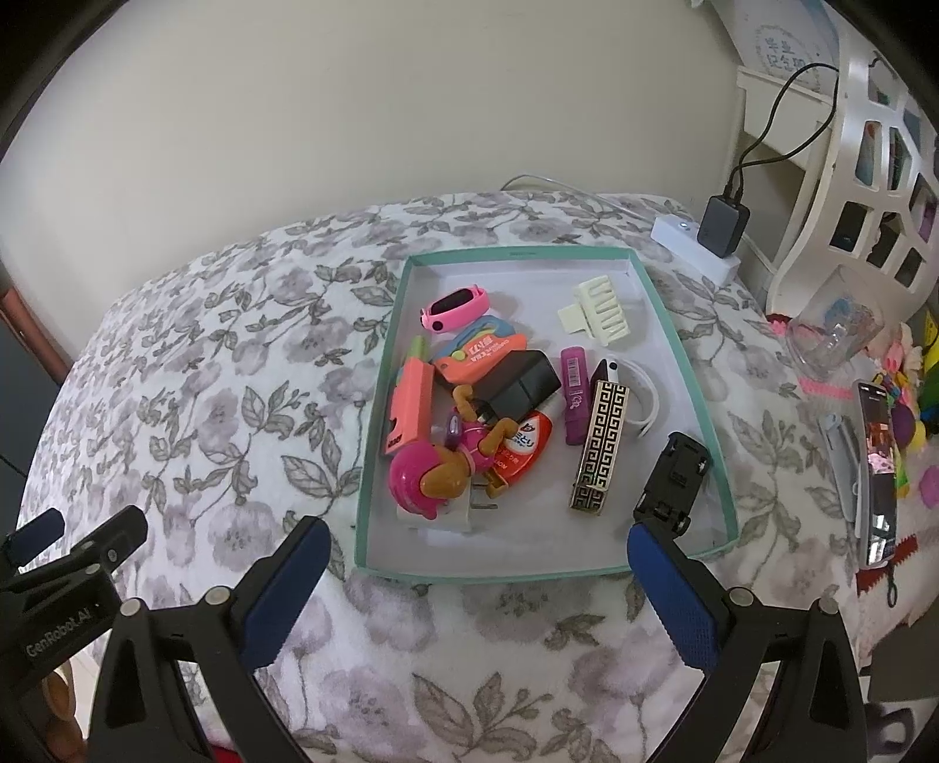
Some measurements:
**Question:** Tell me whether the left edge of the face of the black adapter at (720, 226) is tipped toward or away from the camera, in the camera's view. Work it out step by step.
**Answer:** Normal (right, down, forward): (-0.80, 0.50, -0.32)
Result: Away from the camera

